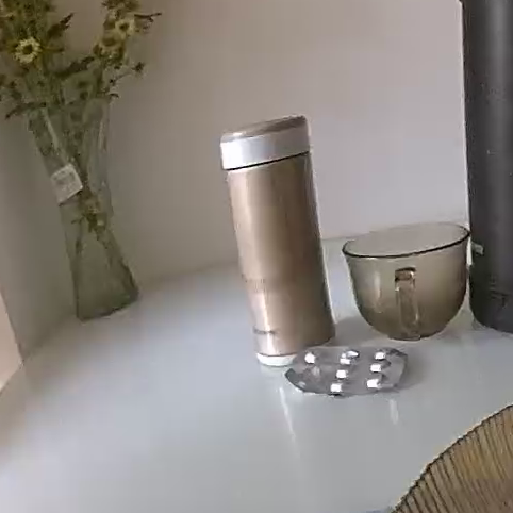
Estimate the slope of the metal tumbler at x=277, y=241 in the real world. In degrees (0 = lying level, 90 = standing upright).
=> 89 degrees
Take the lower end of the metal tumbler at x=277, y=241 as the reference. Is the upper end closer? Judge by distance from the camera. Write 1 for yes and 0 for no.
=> 1
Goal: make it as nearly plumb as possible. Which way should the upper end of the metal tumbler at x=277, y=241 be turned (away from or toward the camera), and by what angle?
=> 0 degrees
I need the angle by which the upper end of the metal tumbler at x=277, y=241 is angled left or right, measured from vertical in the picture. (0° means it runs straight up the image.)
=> Left by 9 degrees
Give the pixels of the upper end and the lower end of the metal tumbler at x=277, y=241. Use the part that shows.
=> x=262, y=122 and x=299, y=361
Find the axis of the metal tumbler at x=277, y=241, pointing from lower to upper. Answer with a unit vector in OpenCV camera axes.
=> x=-0.21, y=-0.95, z=-0.21
